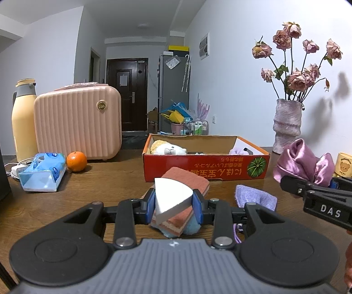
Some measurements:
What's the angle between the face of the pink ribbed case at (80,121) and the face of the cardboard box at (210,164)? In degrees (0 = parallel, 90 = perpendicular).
10 degrees

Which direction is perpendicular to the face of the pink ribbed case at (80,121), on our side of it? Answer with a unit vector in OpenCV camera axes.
x=0.23, y=0.28, z=-0.93

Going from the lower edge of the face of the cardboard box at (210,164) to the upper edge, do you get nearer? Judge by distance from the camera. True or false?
True

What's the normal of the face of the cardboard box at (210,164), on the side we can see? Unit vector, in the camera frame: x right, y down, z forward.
x=0.07, y=0.33, z=-0.94

